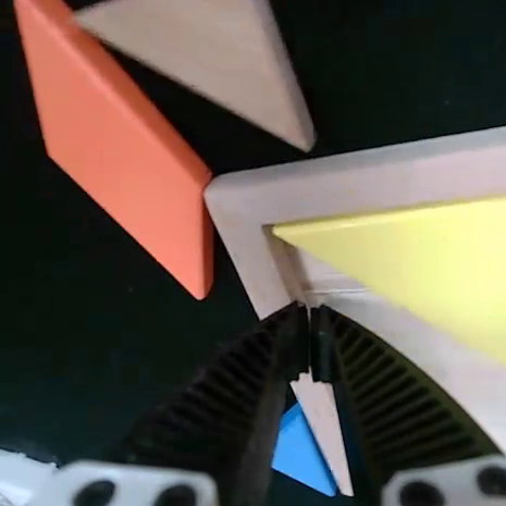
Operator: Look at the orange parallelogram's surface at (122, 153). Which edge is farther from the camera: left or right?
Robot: the left edge
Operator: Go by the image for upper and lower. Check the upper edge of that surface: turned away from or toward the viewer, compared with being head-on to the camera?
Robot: toward the viewer
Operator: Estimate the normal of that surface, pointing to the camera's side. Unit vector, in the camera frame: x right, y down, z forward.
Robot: x=-0.38, y=0.59, z=-0.71
